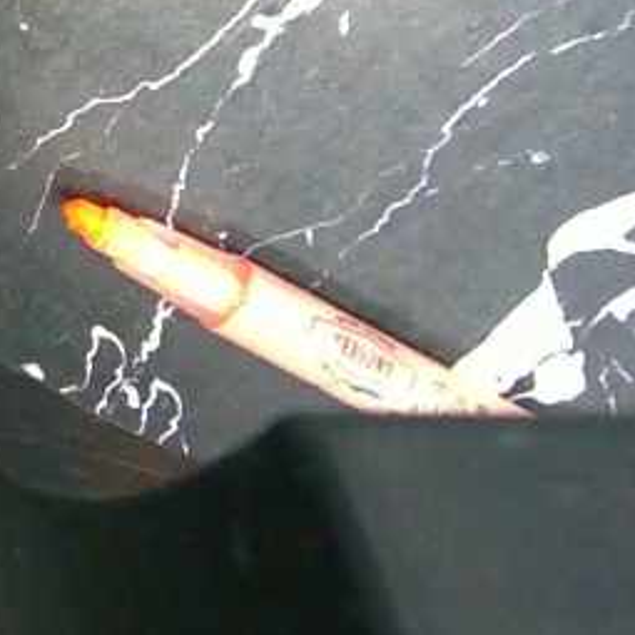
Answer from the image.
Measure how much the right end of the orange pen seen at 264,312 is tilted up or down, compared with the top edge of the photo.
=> down by 27 deg
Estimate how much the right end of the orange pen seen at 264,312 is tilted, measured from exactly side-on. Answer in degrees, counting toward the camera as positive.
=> -30
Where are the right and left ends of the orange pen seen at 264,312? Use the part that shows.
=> 512,440 and 57,206
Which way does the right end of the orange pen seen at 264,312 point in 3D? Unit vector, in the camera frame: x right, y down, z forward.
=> x=0.76, y=0.41, z=0.51
